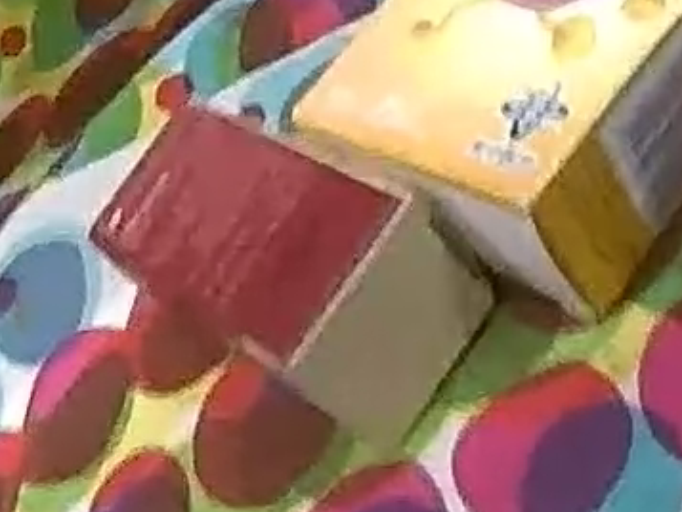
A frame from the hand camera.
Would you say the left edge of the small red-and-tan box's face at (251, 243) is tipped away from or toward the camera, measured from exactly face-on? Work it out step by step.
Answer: Normal (right, down, forward): x=-0.53, y=-0.51, z=-0.68
Result: Away.
